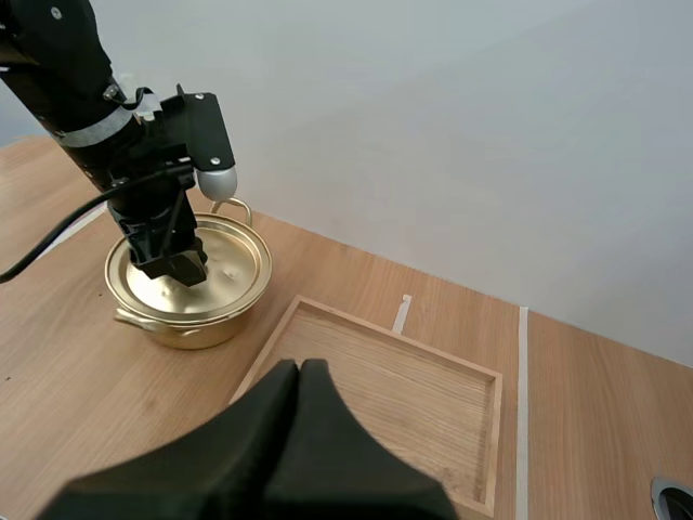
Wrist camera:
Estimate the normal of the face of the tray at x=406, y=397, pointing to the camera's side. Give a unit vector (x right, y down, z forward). x=0.17, y=-0.71, z=-0.68
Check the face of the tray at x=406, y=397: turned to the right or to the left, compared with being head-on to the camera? To the right
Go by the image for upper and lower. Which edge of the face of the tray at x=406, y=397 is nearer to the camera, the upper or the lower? The lower edge
